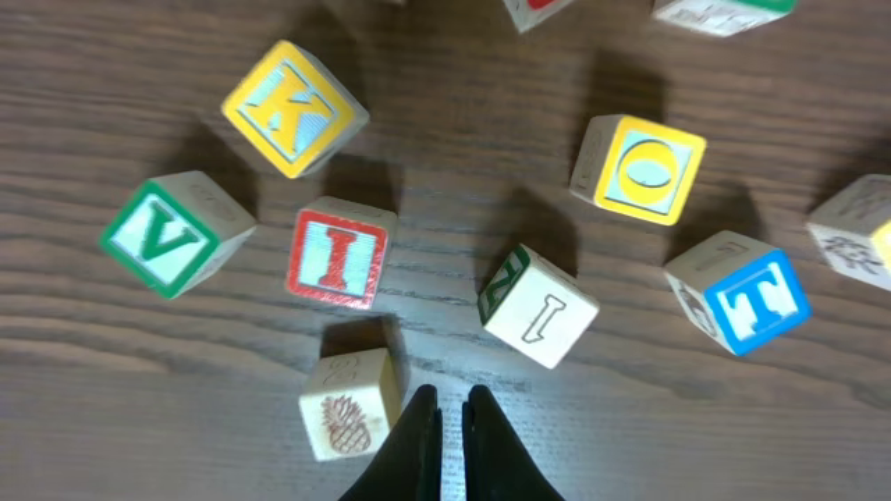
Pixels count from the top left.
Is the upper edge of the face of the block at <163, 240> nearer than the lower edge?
Yes
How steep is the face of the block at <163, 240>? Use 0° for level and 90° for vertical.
1 deg
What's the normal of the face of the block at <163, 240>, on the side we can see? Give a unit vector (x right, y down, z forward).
(0.01, 0.26, -0.97)
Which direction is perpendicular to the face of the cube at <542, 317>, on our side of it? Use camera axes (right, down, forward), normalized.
(0.00, 0.27, -0.96)
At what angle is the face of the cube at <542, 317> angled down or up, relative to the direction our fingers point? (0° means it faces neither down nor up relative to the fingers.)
10 deg up
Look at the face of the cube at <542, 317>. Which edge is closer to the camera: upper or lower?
Upper
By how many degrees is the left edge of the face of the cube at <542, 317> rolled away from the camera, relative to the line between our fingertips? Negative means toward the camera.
0
